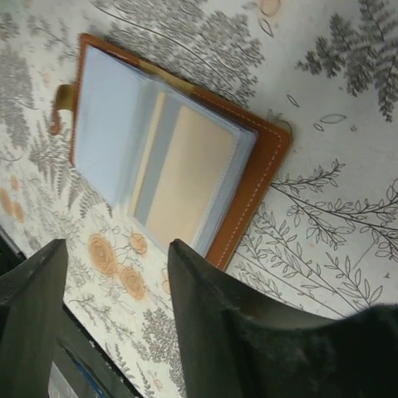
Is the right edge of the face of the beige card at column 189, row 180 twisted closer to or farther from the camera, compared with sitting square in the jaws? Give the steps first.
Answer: Normal (right, down, forward): (-0.64, 0.24, -0.73)
Line between the fingertips: (0.98, 0.00, 0.21)
Result: closer
